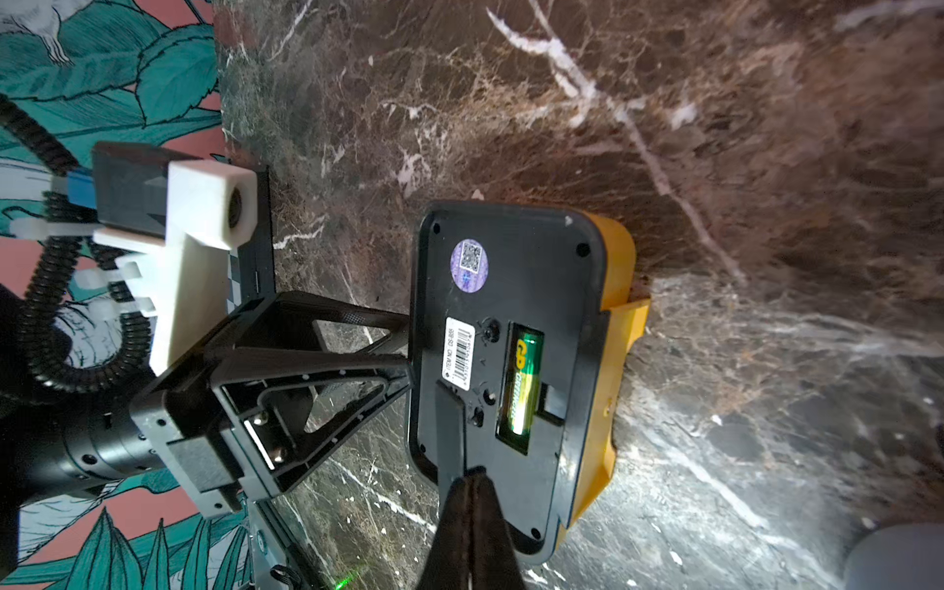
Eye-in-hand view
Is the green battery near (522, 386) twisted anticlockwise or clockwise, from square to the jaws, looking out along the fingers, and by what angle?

Clockwise by 5°

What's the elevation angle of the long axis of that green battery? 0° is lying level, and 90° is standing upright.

0°

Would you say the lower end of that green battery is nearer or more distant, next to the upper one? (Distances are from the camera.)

More distant

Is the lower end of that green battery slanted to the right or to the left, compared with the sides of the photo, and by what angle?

To the left by 7°

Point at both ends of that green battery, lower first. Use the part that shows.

(513, 450) and (529, 326)

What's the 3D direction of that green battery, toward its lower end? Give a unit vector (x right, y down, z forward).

x=-0.09, y=0.97, z=0.22

